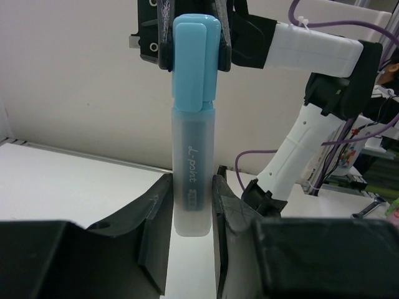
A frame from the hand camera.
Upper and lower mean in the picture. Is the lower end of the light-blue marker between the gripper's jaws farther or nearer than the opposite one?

Farther.

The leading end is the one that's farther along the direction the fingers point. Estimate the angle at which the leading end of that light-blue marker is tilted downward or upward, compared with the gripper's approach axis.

Up by 63°.

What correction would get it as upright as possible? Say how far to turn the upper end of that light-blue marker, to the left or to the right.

Turn it right by 11°.

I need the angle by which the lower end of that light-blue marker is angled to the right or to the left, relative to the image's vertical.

Left by 1°.

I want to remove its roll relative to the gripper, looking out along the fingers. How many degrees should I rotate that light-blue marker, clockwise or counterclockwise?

Turn it CCW by 2°.

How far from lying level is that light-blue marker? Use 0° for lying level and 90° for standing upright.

79°.

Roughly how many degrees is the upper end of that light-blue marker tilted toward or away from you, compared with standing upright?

Away by 4°.

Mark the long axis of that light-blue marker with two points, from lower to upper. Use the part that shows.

(192,235) and (195,14)

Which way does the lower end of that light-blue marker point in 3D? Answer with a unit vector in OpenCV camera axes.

x=-0.02, y=0.92, z=0.39

